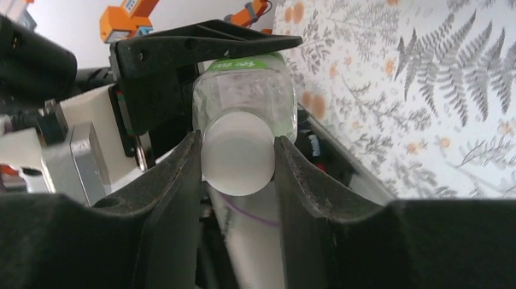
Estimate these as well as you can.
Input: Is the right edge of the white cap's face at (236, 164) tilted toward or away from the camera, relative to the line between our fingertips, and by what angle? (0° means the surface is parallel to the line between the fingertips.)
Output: 1° away from the camera
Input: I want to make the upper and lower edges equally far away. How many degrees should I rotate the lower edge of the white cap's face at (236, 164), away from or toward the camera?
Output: turn it 32° toward the camera
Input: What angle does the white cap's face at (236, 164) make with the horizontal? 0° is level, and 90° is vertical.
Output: 74°
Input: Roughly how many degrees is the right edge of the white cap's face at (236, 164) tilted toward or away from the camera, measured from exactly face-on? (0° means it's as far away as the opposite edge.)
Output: 0°
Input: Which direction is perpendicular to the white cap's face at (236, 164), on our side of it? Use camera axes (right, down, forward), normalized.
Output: (0.06, 0.48, -0.88)
